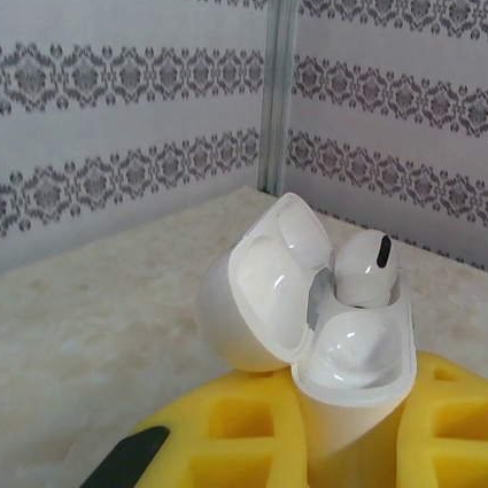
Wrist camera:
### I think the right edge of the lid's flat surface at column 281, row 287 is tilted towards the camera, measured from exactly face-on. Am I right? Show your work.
Normal (right, down, forward): x=0.74, y=-0.49, z=-0.45
Result: no

